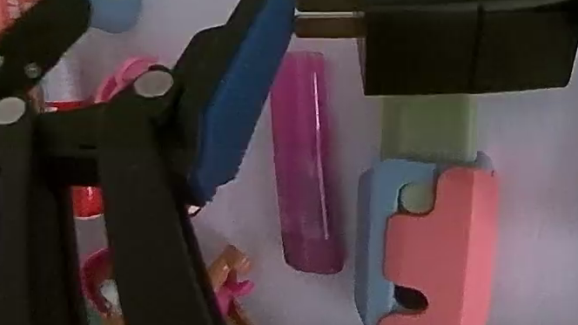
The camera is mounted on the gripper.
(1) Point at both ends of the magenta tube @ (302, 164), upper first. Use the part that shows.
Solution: (297, 51) and (312, 274)
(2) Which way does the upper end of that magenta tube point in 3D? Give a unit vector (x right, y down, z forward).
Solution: (-0.03, -0.97, -0.25)
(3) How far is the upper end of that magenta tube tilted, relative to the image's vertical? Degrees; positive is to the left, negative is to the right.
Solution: 4
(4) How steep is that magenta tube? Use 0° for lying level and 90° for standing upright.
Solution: 0°
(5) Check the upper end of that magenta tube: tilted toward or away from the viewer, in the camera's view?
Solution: toward
